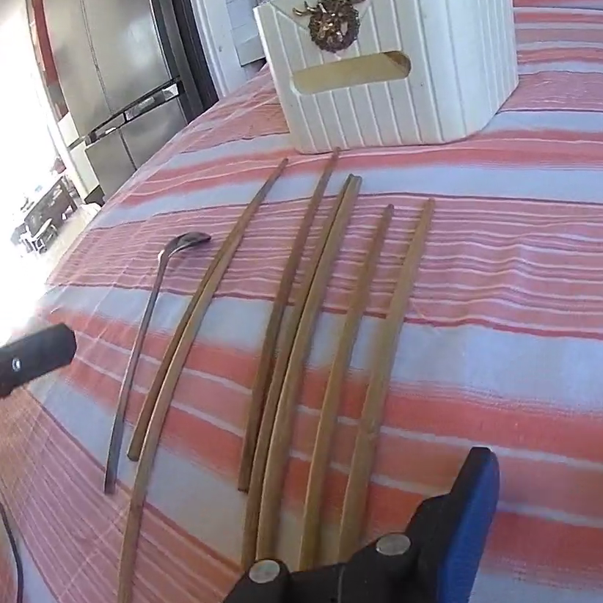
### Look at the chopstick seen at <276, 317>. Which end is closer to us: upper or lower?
the lower end

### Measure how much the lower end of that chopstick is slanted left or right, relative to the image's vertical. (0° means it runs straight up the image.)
left by 15°

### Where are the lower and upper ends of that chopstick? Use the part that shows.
<245, 491> and <336, 149>

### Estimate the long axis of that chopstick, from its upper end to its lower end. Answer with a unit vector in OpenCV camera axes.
[-0.18, 0.71, -0.68]

